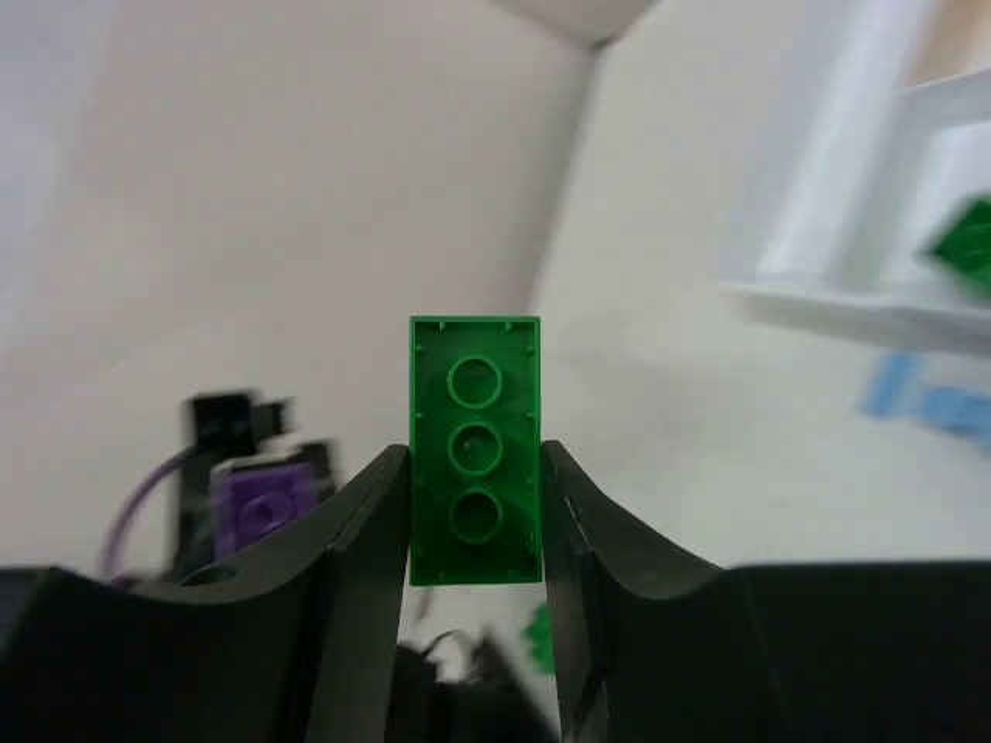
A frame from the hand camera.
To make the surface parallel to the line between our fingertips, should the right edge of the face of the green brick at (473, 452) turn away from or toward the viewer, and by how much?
Turn it toward the viewer by 2 deg.
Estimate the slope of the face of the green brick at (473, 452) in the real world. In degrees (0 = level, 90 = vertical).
69 deg.
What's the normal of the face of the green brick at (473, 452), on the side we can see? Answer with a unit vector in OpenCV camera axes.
x=0.02, y=-0.13, z=-0.99
